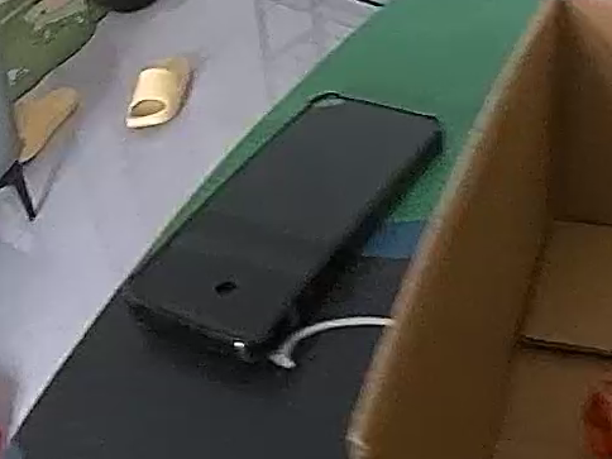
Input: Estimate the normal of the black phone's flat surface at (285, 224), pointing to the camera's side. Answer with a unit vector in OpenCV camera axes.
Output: (-0.19, -0.79, -0.58)
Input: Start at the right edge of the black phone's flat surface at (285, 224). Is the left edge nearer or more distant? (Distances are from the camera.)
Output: more distant
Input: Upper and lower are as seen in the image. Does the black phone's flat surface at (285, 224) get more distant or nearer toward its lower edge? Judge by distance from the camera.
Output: nearer
